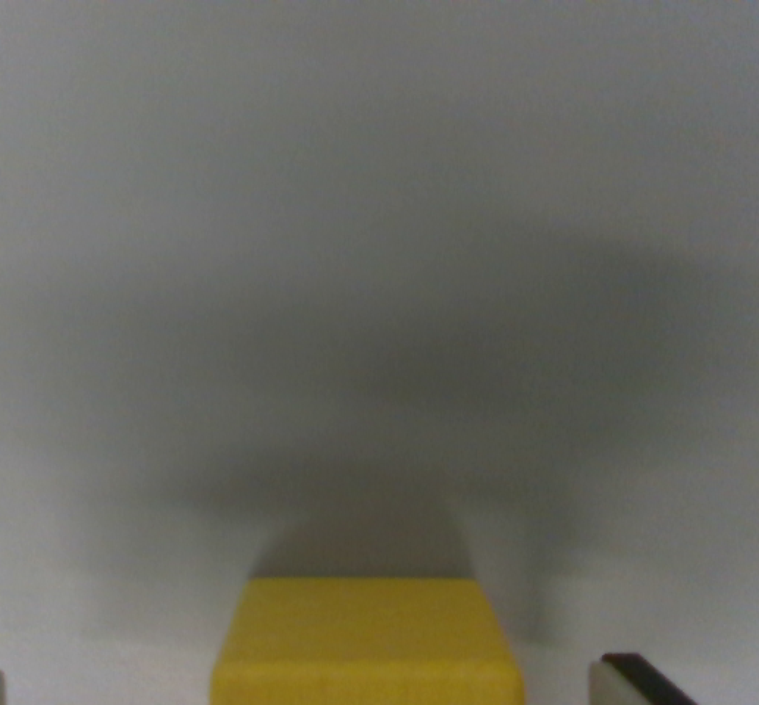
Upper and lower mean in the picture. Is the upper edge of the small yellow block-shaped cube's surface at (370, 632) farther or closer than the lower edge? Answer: Farther
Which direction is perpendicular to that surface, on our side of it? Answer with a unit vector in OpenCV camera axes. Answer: (-0.01, -1.00, -0.08)
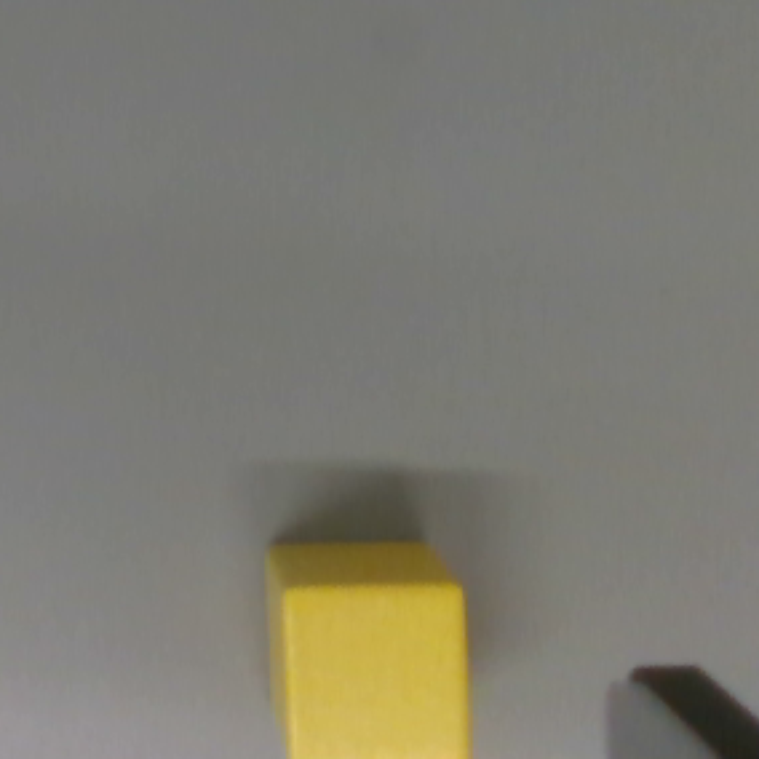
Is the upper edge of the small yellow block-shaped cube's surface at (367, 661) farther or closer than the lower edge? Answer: Closer
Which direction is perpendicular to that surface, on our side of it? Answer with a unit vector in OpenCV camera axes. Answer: (0.19, 0.17, -0.97)
